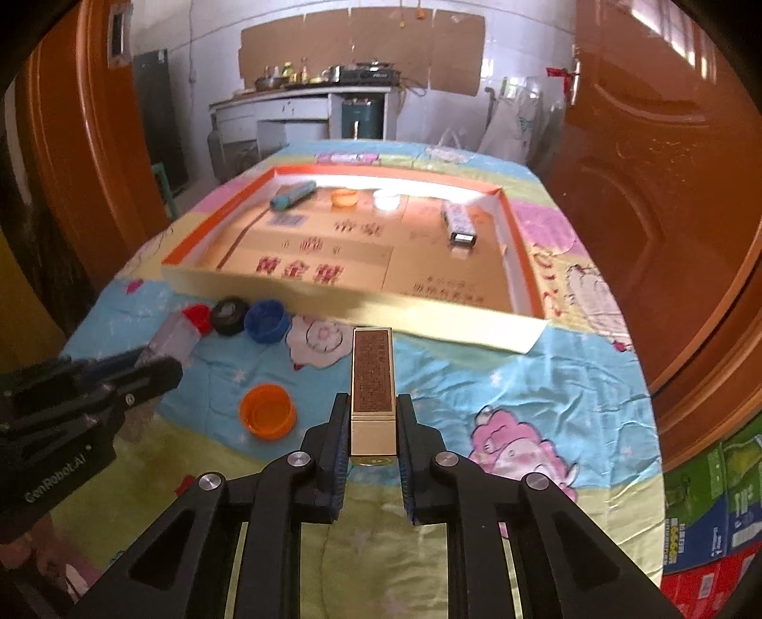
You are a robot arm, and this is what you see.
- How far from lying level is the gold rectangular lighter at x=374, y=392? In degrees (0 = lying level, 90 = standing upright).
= 1°
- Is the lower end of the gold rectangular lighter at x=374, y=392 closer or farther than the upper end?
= Closer
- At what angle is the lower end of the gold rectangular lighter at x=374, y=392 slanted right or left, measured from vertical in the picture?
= 1° left
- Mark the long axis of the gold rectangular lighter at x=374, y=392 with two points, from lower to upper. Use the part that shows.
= x=373, y=457 and x=375, y=327
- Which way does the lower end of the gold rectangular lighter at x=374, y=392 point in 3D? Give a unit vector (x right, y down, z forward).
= [0.00, 0.73, -0.69]
